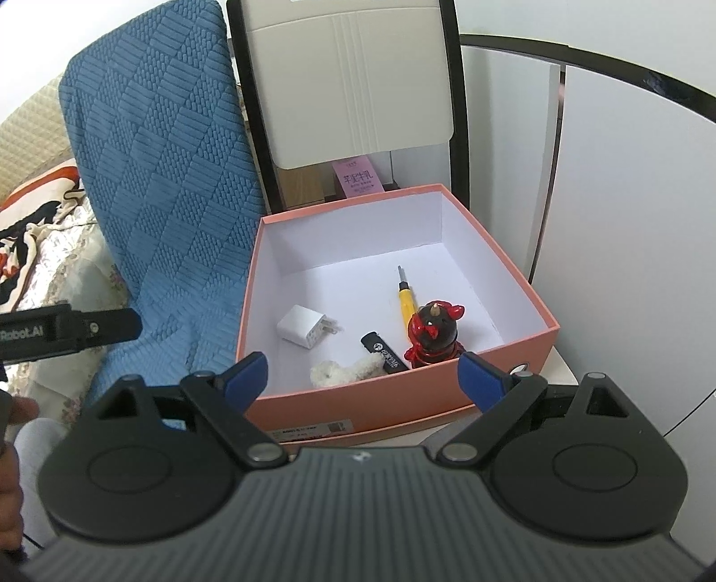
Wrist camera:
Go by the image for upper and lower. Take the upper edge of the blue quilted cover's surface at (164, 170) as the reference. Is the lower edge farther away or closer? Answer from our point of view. farther away
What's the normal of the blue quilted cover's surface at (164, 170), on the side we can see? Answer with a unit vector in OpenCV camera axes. (0.09, 0.59, -0.80)
